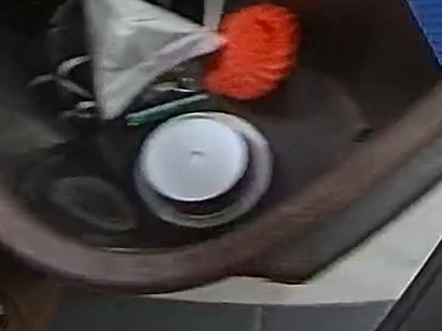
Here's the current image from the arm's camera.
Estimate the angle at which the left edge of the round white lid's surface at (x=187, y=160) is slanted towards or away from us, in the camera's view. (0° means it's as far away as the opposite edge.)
12 degrees away
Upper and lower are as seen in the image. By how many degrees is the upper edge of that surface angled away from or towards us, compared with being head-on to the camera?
12 degrees away
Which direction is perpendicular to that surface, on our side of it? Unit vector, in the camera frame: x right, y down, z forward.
[-0.16, -0.18, -0.97]
